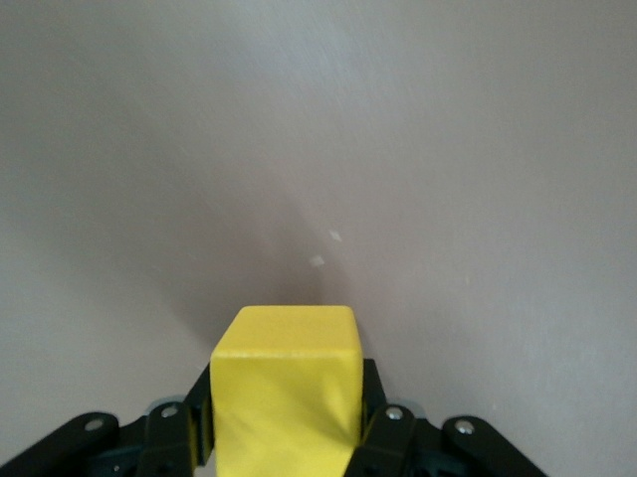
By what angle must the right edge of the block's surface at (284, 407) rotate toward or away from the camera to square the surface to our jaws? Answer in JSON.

{"turn": "away", "degrees": 1}

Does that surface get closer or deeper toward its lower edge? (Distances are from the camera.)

Deeper

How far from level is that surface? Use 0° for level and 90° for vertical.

4°

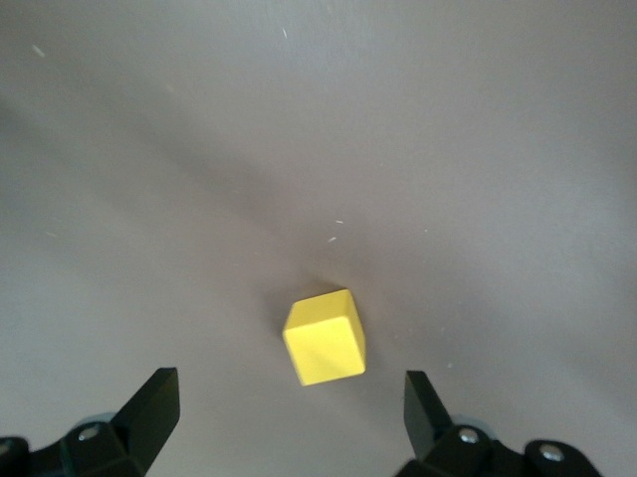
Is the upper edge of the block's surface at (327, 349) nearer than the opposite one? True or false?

True

